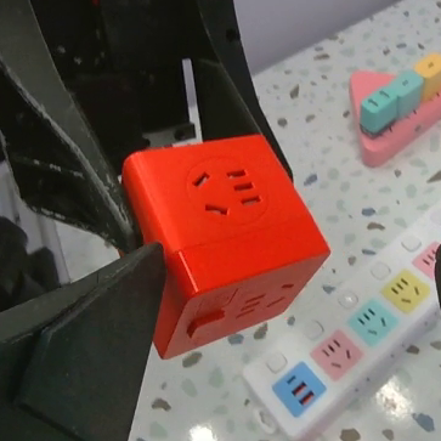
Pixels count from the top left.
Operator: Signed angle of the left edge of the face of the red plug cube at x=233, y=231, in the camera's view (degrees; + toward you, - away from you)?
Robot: 19
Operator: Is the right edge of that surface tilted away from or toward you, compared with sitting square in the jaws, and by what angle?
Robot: away by 24 deg
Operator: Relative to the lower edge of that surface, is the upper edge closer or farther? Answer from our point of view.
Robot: farther
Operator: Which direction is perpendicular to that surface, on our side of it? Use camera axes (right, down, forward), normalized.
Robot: (0.27, -0.50, -0.82)
